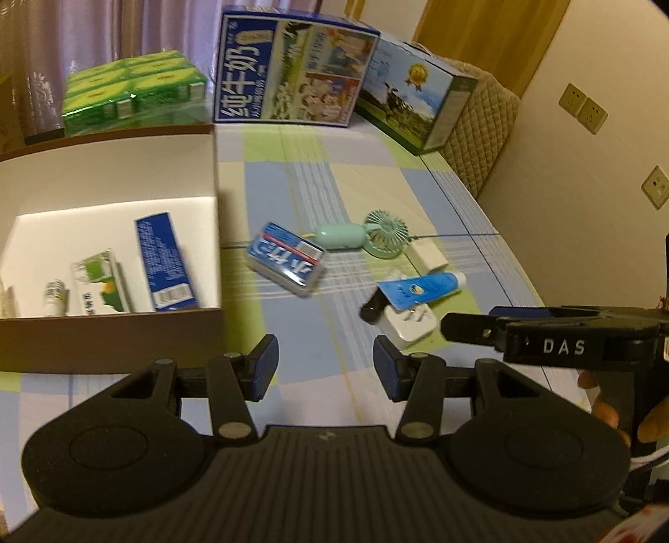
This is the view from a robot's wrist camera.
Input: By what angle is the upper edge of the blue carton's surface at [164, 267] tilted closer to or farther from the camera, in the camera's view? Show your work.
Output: Normal (right, down, forward): (0.27, -0.58, -0.77)
Result: Farther by 37 degrees.
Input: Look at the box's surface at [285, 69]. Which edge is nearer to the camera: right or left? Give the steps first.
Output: Normal (right, down, forward): (0.27, 0.83, -0.49)
Result: Left.
